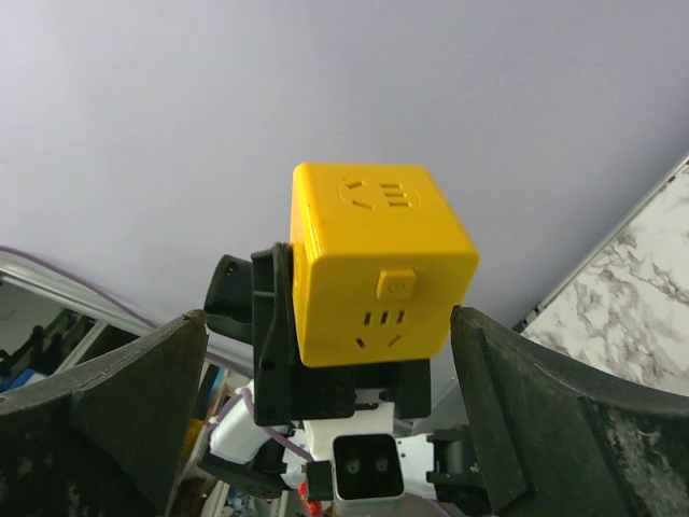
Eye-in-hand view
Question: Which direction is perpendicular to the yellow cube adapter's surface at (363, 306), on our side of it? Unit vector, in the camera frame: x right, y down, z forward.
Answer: [0.14, 0.64, -0.76]

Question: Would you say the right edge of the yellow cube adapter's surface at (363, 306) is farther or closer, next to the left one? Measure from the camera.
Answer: farther

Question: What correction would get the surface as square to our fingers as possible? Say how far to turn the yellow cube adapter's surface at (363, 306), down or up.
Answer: turn it down by 9°

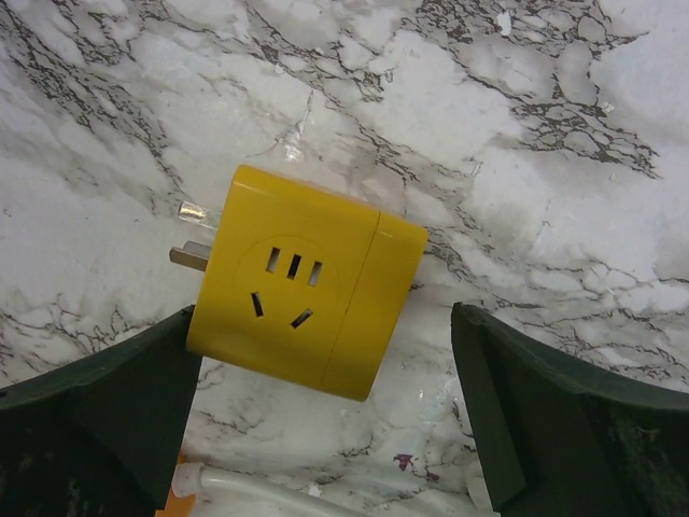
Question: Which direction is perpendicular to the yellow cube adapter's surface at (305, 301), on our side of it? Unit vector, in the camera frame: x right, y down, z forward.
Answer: [0.06, 0.20, -0.98]

